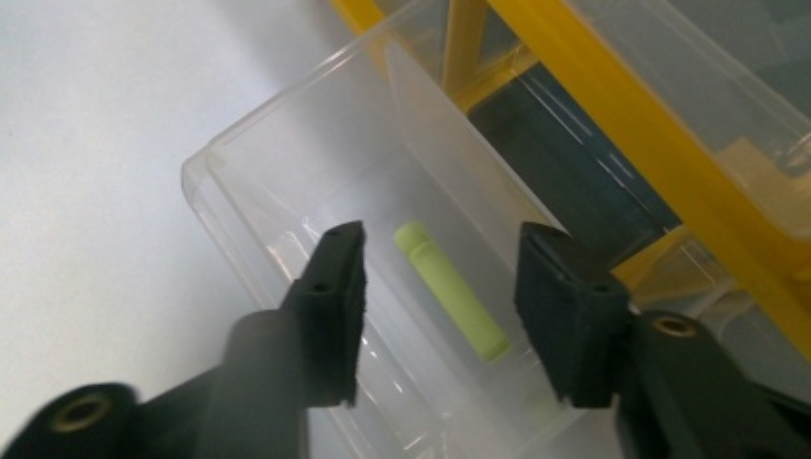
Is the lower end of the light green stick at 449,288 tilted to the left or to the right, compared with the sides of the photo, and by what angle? 36 degrees to the right.
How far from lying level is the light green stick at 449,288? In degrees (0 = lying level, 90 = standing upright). 1 degree.
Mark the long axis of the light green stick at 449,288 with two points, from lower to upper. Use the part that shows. 499,356 and 402,225
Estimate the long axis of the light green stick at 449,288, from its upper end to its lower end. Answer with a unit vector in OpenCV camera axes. x=0.58, y=0.79, z=-0.20
